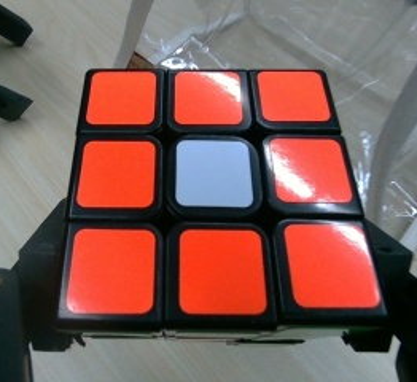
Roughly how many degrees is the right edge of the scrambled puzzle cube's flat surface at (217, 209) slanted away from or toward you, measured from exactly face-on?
8 degrees away

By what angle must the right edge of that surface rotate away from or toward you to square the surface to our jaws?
turn it 1 degree away from me

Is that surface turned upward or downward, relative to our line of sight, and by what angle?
24 degrees up

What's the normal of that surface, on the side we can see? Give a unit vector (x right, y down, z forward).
x=0.10, y=-0.44, z=-0.89

